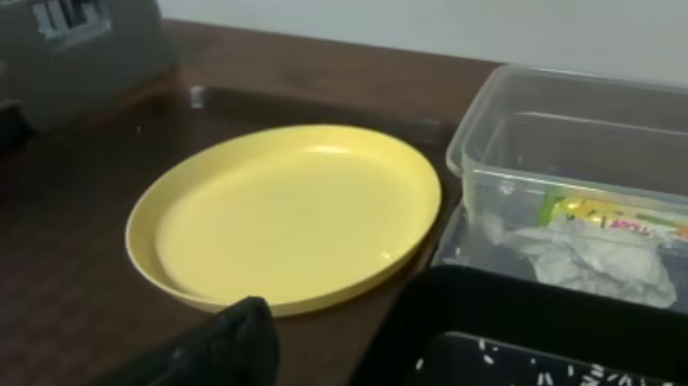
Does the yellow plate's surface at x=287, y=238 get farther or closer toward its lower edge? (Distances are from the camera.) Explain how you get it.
Normal (right, down, forward): [-0.11, -0.80, -0.59]
Result: Closer
